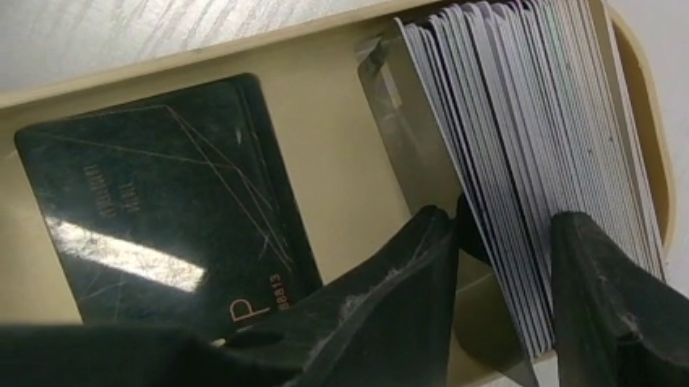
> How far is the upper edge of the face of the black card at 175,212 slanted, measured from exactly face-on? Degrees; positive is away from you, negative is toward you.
-15
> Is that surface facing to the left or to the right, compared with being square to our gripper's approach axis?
right
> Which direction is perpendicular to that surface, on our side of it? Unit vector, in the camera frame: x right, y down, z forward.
(0.06, 0.23, -0.97)
